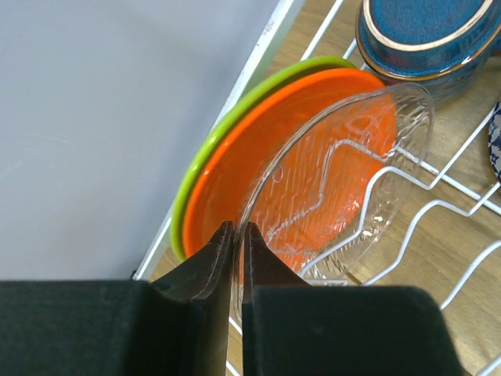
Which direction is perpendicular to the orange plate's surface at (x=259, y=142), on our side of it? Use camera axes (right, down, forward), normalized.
(0.57, 0.64, -0.51)
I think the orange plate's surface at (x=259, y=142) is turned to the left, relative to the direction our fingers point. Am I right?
nope
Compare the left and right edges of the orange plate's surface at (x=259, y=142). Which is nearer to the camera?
left
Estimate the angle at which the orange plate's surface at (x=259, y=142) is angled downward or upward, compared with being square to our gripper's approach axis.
2 degrees down
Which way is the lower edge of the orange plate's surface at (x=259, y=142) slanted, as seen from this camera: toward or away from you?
away
